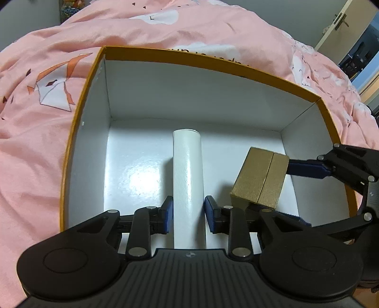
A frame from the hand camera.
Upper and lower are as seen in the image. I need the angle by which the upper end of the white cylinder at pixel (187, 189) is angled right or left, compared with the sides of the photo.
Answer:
3 degrees left
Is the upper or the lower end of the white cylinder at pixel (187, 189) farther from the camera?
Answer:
the upper end
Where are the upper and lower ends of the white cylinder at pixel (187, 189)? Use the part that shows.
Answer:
(184, 129) and (191, 249)
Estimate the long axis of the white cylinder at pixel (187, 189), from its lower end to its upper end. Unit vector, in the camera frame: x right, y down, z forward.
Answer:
[-0.06, -0.89, 0.44]
